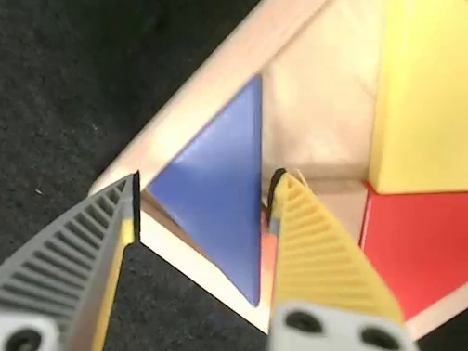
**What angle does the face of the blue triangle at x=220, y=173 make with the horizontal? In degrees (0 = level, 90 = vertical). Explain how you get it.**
Normal (right, down, forward): [-0.09, 0.35, -0.93]
Up: [0.08, 0.50, -0.86]
Result: 14 degrees

